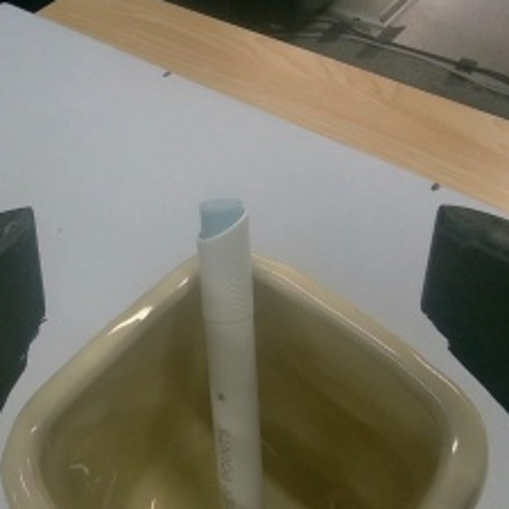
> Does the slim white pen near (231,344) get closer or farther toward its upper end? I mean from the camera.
closer
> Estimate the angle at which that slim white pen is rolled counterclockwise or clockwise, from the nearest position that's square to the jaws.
CCW by 5 degrees
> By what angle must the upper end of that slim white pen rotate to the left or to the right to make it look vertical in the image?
turn it right by 4 degrees
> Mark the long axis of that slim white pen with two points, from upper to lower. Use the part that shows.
(221,199) and (242,508)
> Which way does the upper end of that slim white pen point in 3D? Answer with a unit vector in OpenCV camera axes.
x=-0.05, y=-0.95, z=-0.32
